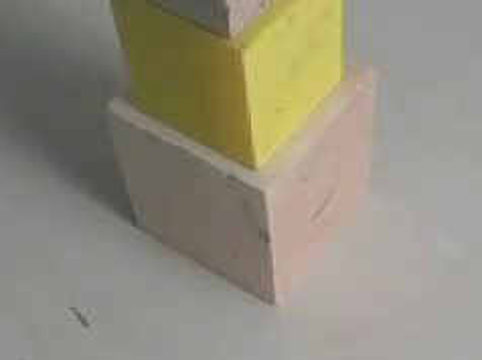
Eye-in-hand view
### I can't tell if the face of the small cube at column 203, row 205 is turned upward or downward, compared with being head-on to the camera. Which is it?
Down.

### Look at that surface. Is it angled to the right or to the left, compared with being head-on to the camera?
Left.

